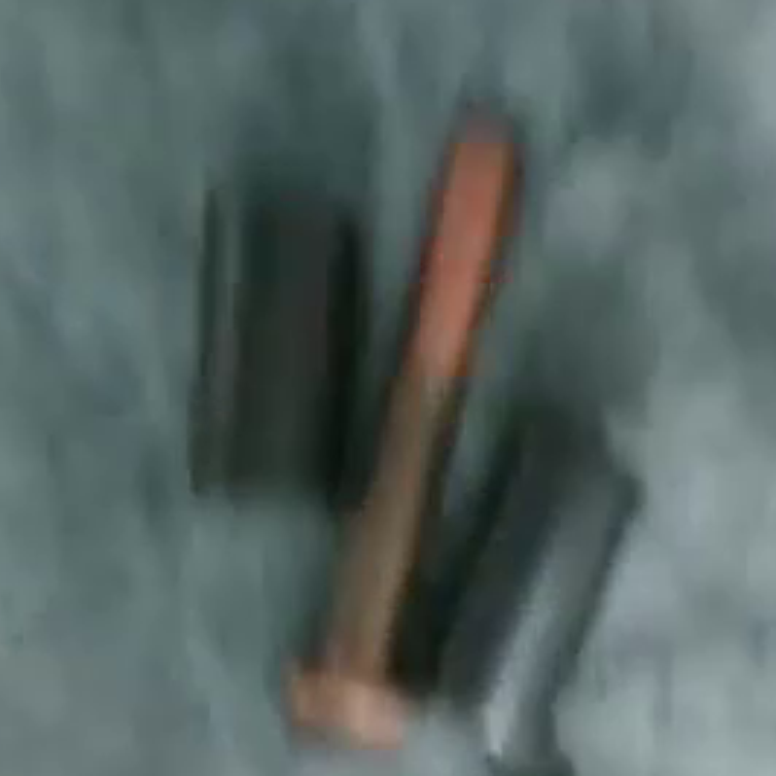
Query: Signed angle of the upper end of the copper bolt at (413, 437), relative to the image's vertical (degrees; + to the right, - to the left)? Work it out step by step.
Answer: Ends: upper (495, 121); lower (333, 739)
Result: 15
